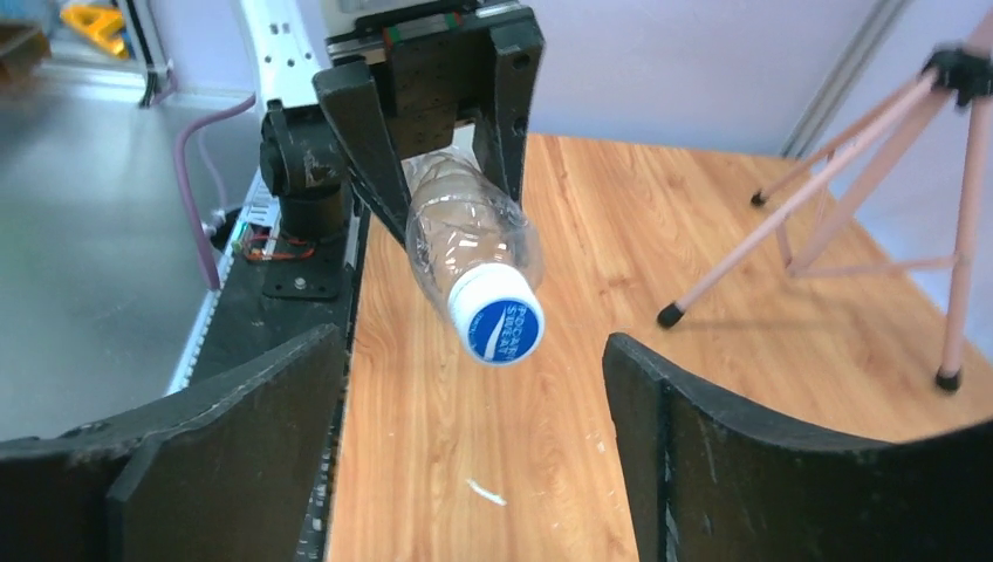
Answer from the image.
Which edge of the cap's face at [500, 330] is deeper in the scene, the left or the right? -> right
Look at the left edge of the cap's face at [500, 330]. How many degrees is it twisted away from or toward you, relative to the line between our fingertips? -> toward by 15°
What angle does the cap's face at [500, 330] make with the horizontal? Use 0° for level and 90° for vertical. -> 67°
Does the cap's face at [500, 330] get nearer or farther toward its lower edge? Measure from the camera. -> farther
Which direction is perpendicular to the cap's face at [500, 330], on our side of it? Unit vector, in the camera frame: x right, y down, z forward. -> [0.25, 0.38, -0.89]
